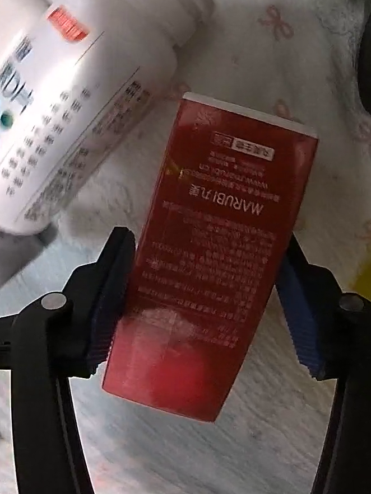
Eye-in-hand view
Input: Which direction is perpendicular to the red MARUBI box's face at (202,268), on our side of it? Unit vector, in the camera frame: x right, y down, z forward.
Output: (-0.10, 0.21, -0.97)
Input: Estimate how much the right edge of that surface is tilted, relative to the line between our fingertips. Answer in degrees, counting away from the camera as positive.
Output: -4
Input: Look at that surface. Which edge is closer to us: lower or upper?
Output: Upper.
